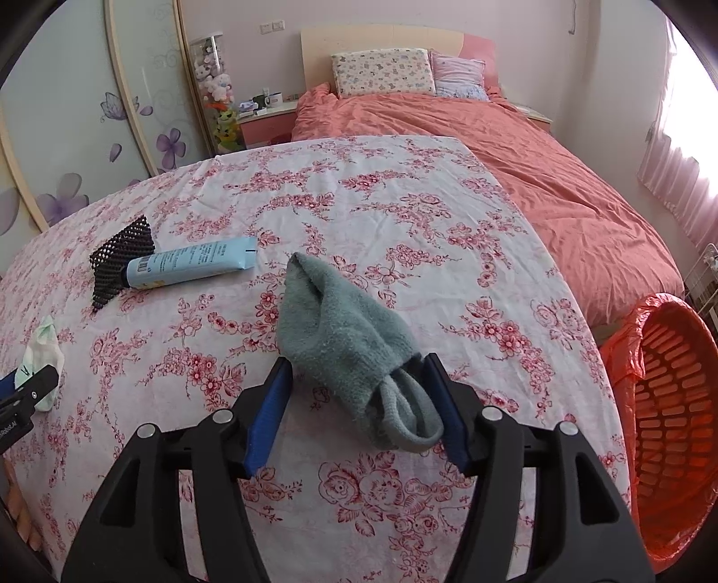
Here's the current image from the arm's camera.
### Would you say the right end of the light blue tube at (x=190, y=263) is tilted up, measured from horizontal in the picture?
yes

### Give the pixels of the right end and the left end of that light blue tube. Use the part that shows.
(x=257, y=249) and (x=125, y=279)

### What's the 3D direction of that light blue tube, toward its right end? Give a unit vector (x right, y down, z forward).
(0.96, -0.17, 0.22)

